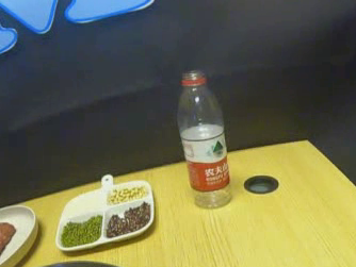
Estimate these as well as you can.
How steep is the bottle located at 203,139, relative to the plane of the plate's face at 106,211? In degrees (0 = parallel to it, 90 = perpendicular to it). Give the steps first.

Ends: upper 192,71; lower 213,207
Axis, lower to upper (right, down, forward): x=-0.15, y=-0.98, z=-0.14
Other normal: x=-0.21, y=-0.91, z=-0.37
Result: 76°

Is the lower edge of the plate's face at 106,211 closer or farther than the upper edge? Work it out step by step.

Normal (right, down, forward): x=-0.21, y=-0.91, z=-0.37
Result: Closer

